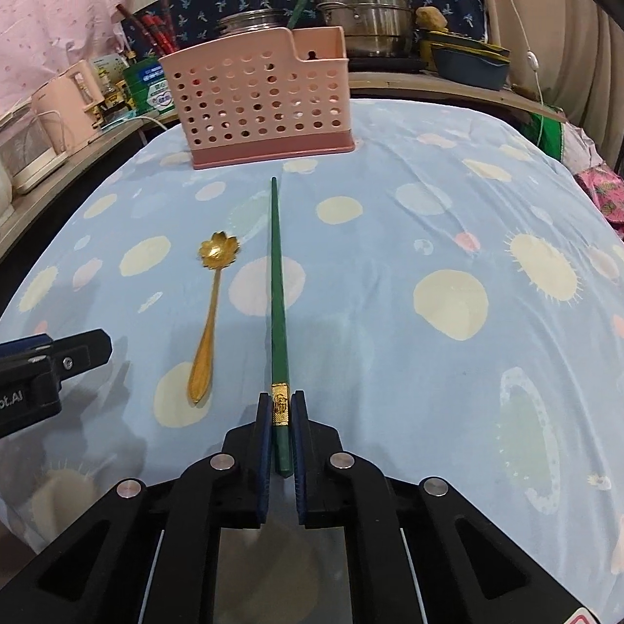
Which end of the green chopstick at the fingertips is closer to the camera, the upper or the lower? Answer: lower
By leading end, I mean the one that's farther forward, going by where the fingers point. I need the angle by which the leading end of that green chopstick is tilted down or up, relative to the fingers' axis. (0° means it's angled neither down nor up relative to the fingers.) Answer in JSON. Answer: {"direction": "up", "degrees": 37}
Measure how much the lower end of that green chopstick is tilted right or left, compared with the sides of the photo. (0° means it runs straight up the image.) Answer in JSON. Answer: {"direction": "right", "degrees": 2}
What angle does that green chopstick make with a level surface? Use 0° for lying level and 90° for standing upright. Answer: 2°
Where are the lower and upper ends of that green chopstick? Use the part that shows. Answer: (283, 477) and (274, 177)
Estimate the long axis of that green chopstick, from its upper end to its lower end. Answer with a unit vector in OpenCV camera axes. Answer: [0.09, 0.76, -0.65]
